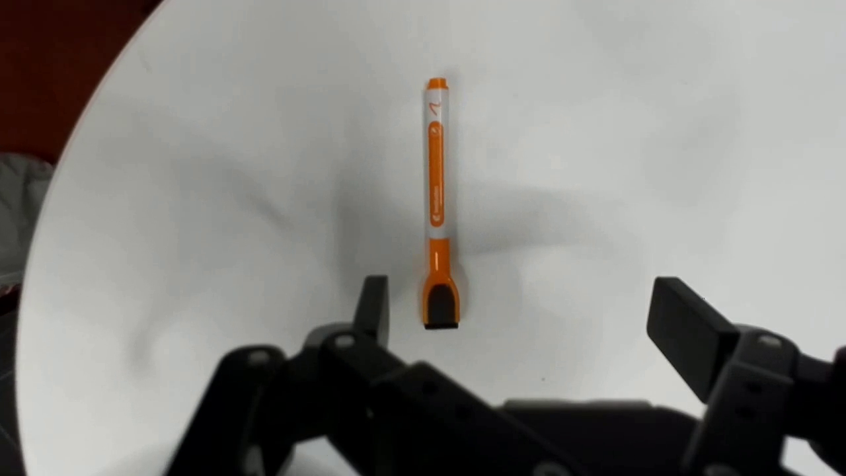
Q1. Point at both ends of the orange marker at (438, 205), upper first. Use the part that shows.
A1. (433, 78) and (442, 328)

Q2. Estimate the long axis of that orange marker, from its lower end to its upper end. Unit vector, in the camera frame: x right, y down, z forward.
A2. [-0.04, -0.98, -0.17]

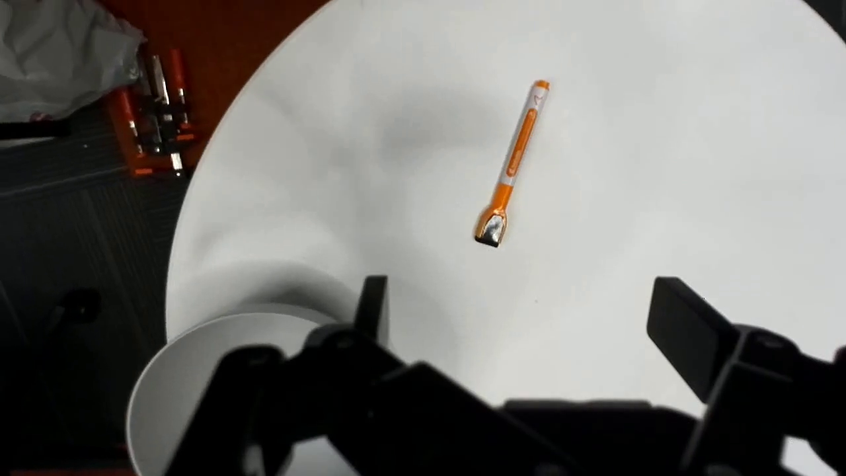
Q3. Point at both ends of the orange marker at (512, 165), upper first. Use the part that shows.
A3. (542, 80) and (484, 244)

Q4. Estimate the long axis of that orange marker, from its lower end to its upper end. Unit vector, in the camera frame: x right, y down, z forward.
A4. [0.30, -0.93, -0.22]

